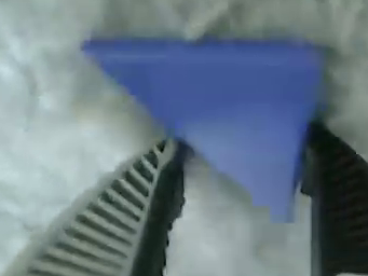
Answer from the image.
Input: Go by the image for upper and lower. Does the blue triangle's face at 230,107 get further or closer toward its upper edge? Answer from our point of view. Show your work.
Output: Normal (right, down, forward): [-0.08, 0.60, -0.79]
Result: Closer.
